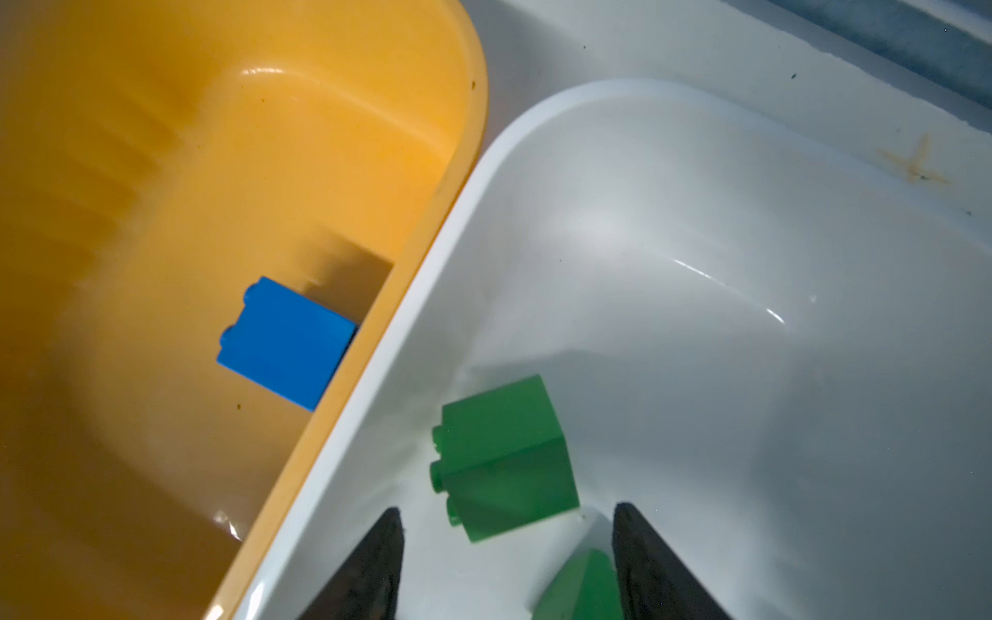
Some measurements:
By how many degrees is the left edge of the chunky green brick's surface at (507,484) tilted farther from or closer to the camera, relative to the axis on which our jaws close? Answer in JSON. {"direction": "closer", "degrees": 3}
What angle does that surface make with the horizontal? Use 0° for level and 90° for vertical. 16 degrees
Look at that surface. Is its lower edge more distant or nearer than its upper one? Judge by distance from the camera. more distant
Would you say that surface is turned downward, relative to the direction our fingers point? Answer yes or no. no
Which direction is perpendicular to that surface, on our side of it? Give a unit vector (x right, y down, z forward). [0.04, 0.09, -0.99]
